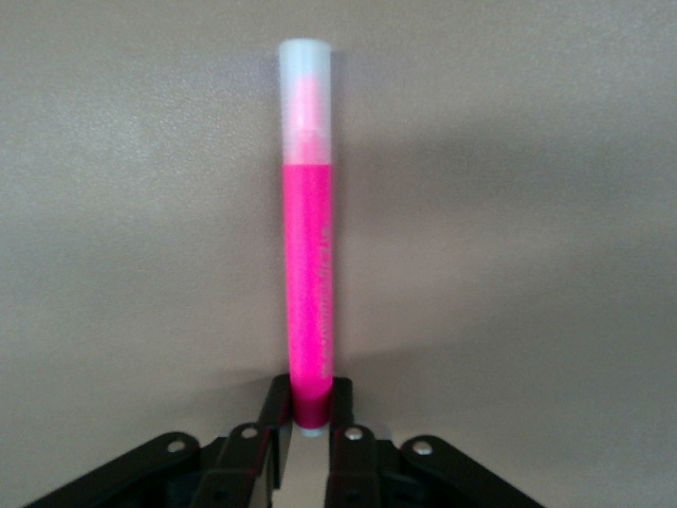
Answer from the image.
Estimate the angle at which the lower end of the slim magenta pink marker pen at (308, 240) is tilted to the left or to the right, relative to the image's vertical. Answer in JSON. {"direction": "right", "degrees": 1}
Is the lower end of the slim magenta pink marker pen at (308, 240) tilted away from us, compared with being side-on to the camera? yes
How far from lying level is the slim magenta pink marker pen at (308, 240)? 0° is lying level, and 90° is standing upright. 2 deg
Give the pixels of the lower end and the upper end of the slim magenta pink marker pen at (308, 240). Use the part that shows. (311, 434) and (305, 40)
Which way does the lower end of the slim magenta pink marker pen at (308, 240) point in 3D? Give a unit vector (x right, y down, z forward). [0.00, 0.98, 0.21]
